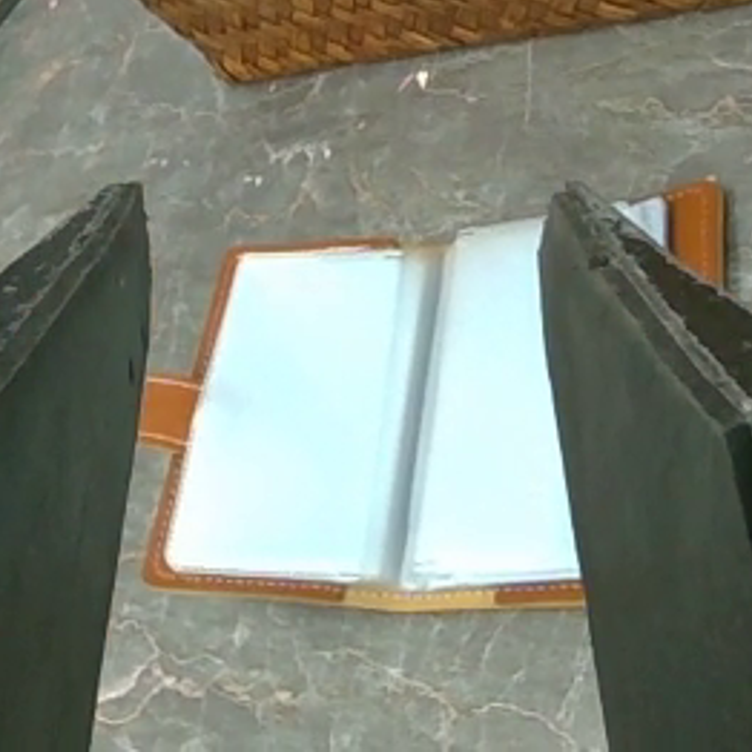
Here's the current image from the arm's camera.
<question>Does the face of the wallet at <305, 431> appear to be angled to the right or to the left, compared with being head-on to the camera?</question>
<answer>Left</answer>
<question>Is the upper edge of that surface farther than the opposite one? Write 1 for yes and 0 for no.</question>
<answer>1</answer>
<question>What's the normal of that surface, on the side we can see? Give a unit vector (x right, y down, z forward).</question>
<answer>(-0.24, -0.44, -0.86)</answer>
